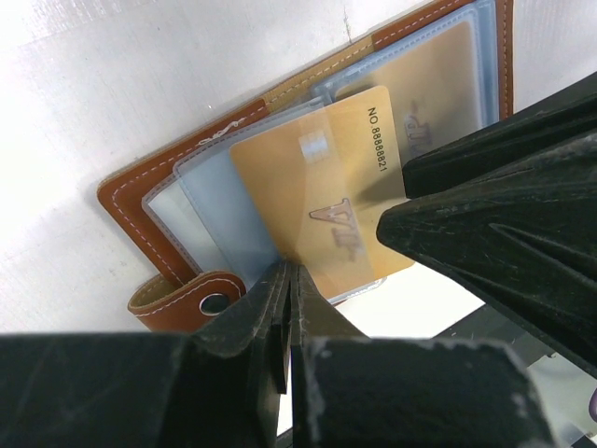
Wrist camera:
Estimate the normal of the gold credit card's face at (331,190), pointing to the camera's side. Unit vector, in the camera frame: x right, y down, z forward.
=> x=0.26, y=0.52, z=-0.81
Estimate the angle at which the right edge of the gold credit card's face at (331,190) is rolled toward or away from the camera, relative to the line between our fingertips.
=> 17° away from the camera
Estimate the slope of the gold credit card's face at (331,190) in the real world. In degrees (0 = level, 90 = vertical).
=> 9°
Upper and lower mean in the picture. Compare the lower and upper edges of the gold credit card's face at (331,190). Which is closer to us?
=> the upper edge
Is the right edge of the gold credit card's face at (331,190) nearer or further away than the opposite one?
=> further away
